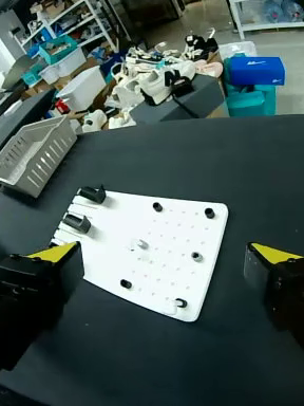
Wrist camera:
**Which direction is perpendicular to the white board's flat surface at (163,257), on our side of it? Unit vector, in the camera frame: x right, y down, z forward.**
[-0.43, -0.50, -0.75]

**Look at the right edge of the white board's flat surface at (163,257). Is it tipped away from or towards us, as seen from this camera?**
towards

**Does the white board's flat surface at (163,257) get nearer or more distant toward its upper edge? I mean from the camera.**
more distant

